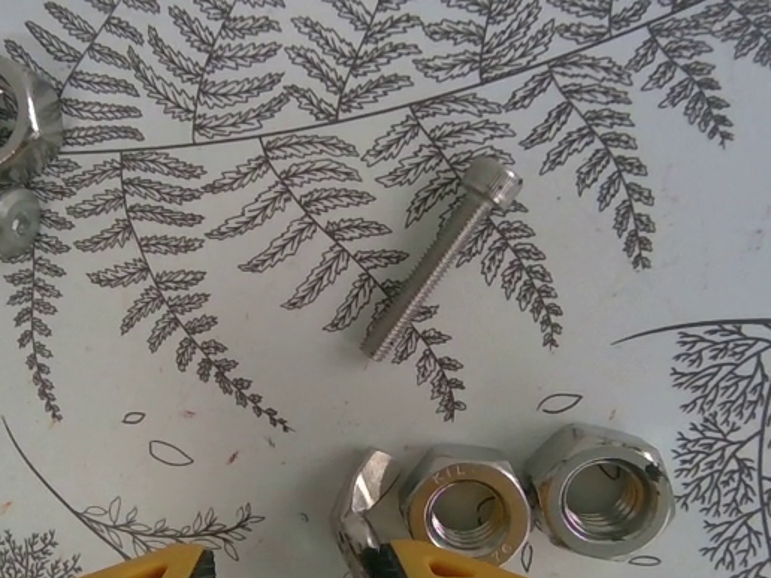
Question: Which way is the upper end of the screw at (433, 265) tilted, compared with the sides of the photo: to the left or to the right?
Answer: right

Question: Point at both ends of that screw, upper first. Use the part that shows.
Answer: (503, 165) and (369, 356)

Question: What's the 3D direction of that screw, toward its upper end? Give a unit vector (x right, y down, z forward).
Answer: x=0.56, y=-0.82, z=-0.06

